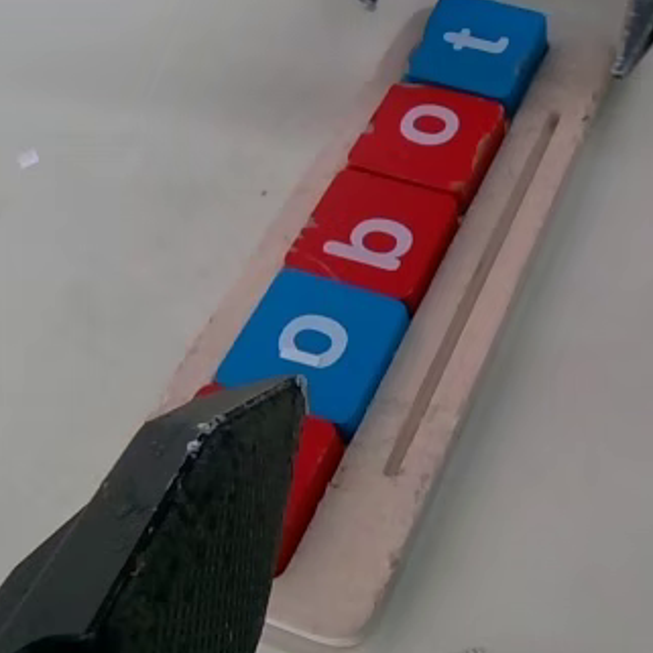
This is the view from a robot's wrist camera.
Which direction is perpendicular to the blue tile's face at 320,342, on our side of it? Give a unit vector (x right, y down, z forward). x=-0.14, y=-0.54, z=-0.83
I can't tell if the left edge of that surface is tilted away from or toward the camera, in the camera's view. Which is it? away from the camera
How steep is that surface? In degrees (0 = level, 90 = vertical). 2 deg
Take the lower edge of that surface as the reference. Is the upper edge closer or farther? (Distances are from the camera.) farther
